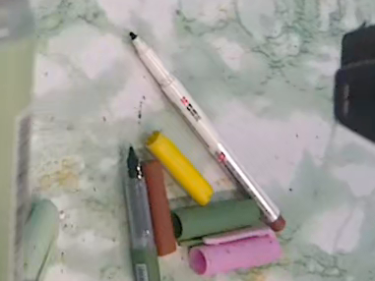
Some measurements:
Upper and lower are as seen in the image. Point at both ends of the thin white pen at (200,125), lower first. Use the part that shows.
(282,230) and (128,32)

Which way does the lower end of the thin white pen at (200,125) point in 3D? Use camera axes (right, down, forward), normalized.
[0.56, 0.71, 0.42]

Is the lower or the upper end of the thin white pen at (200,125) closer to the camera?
the upper end

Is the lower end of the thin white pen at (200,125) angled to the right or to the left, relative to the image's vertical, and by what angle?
to the right by 38°

